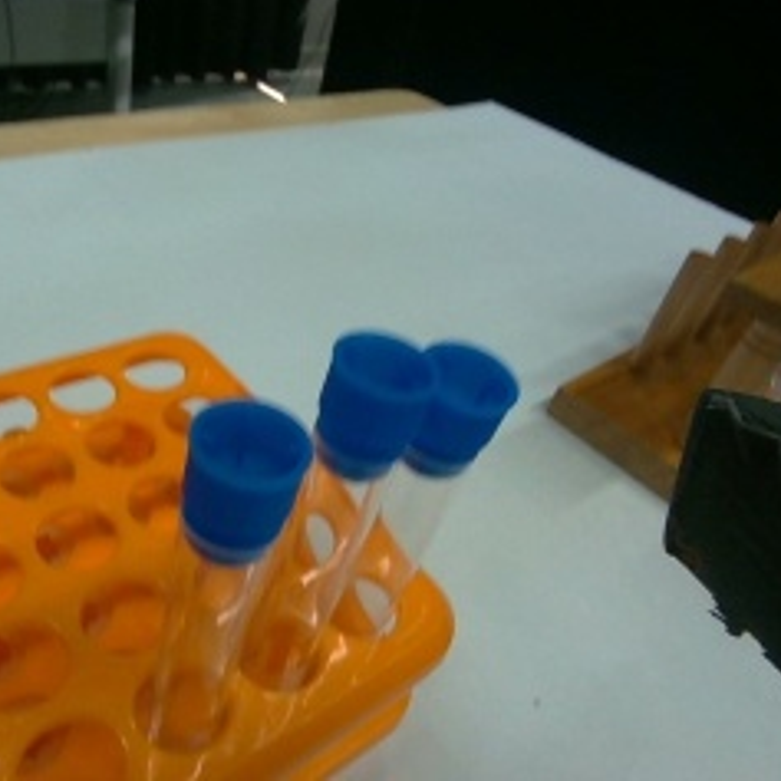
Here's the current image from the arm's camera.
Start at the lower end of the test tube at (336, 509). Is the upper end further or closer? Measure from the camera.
closer
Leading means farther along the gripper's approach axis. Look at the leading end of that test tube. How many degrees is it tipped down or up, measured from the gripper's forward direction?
down by 69 degrees
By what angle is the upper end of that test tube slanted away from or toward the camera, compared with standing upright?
away from the camera by 1 degree
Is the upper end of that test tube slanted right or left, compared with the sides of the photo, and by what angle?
right by 21 degrees
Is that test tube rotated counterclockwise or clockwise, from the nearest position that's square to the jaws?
clockwise
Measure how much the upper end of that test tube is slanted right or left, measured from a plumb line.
right by 1 degree
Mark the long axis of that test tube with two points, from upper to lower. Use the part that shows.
(399, 339) and (269, 688)
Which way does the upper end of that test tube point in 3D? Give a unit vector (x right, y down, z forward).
(0.29, -0.77, -0.57)
